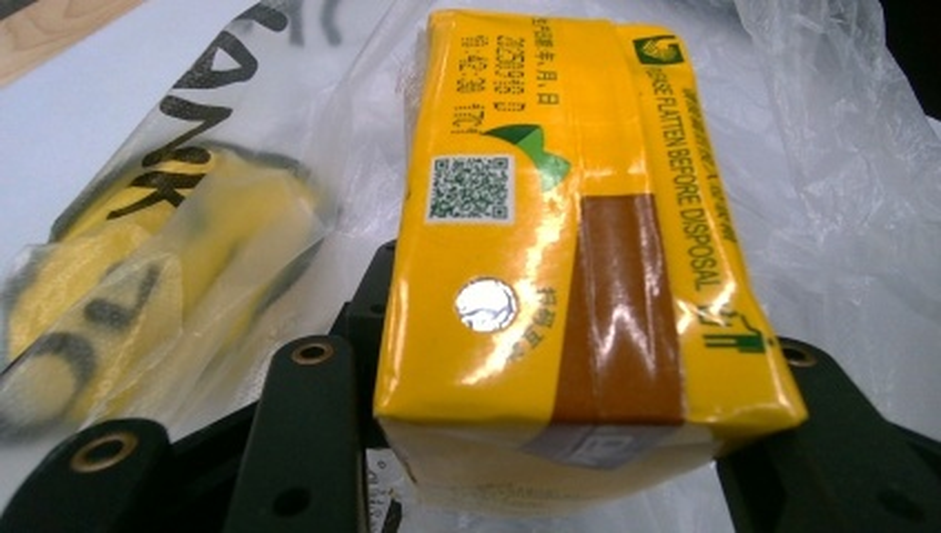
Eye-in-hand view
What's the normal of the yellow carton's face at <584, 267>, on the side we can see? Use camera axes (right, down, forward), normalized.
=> [0.03, -0.46, -0.89]
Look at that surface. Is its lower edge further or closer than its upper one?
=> Closer
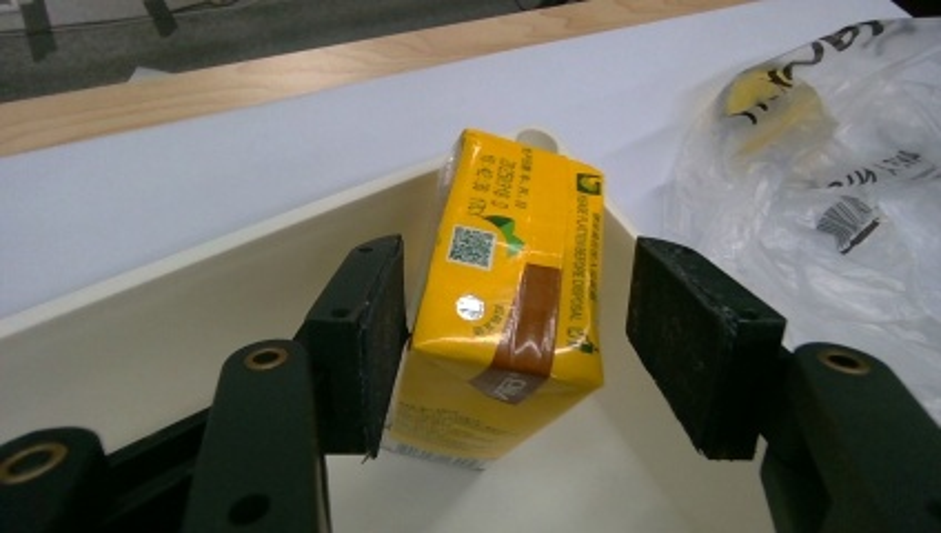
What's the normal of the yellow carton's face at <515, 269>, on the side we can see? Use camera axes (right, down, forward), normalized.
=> [0.15, -0.48, -0.87]
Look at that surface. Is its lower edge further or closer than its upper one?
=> Closer
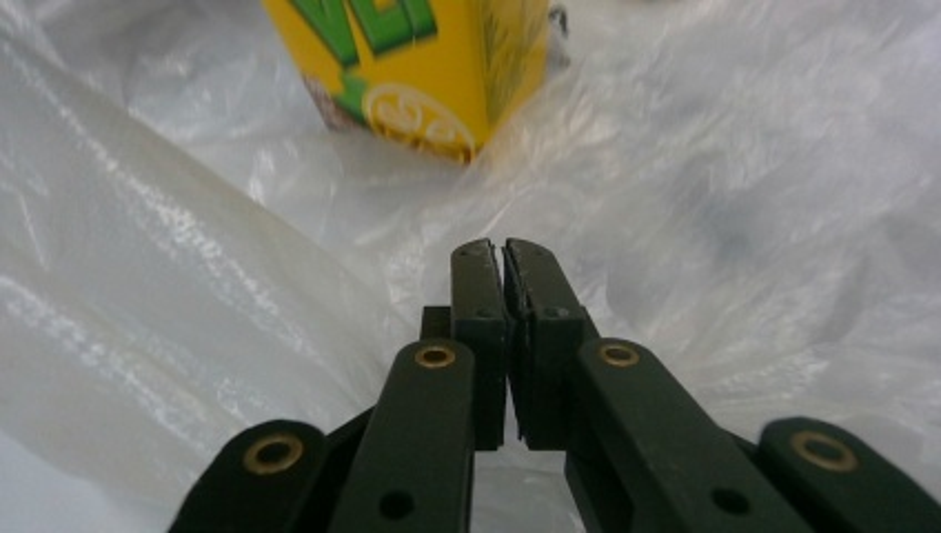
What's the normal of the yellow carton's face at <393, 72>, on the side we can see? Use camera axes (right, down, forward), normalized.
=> [-0.43, 0.83, -0.36]
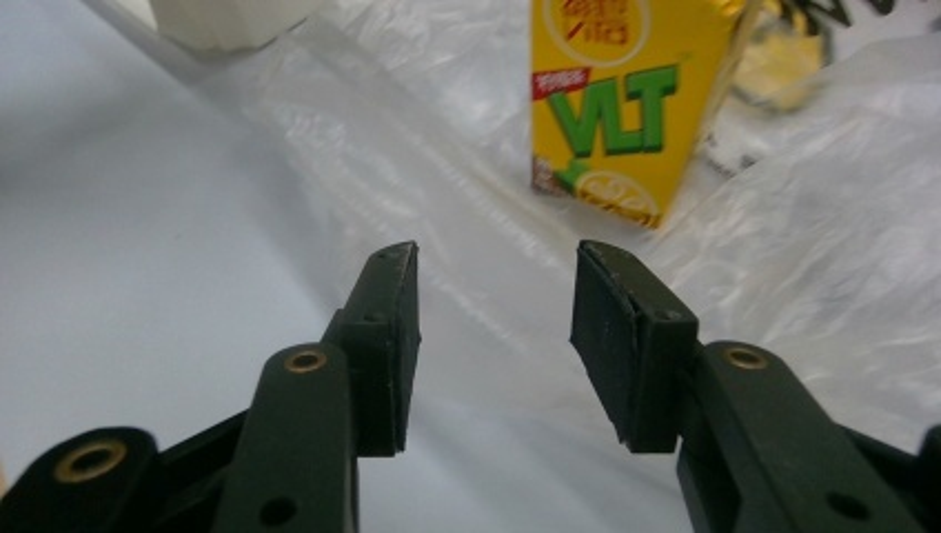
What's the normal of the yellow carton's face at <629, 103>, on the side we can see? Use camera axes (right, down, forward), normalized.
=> [-0.54, 0.72, -0.44]
